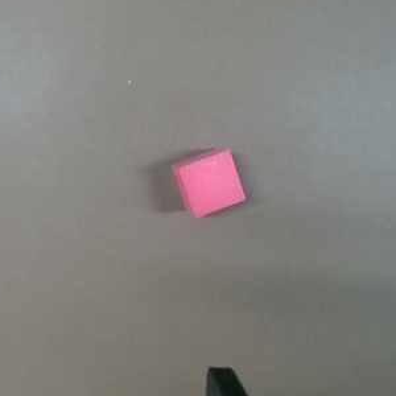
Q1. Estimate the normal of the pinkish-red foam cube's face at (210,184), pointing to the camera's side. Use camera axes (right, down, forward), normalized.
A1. [0.12, 0.11, -0.99]

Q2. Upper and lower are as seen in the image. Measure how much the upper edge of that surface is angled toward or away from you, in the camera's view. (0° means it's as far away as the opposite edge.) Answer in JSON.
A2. {"direction": "toward", "degrees": 5}

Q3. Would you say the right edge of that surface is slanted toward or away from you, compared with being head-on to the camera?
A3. away

